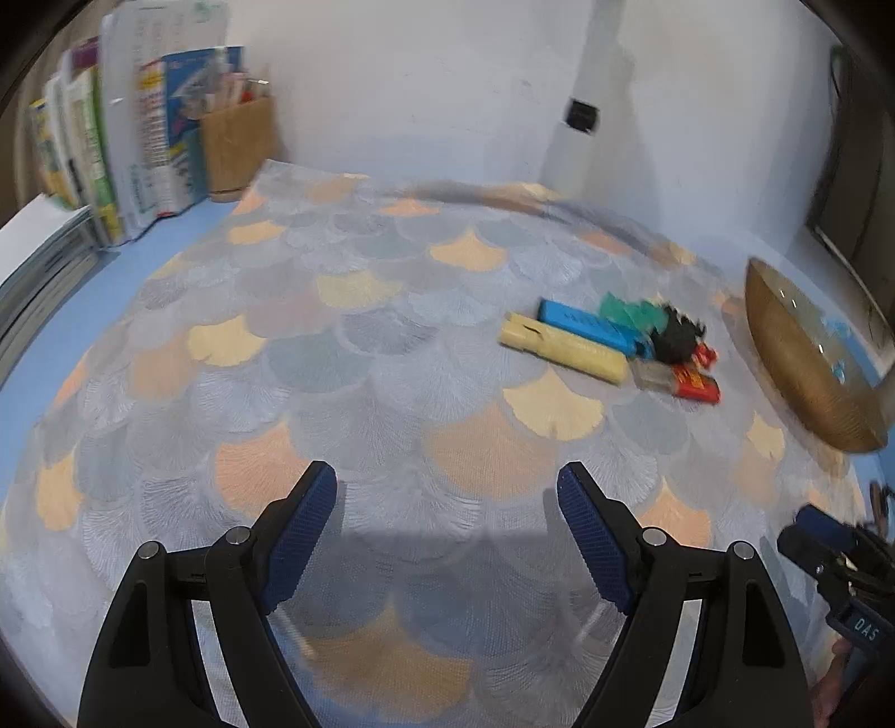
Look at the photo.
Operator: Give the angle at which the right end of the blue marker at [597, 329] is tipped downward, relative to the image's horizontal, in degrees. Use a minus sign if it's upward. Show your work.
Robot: Ends: right [655, 353]; left [538, 308]
Result: 21
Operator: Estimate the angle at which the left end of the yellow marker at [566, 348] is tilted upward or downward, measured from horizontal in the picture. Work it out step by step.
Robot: Ends: left [502, 325]; right [628, 373]
Result: 21° up
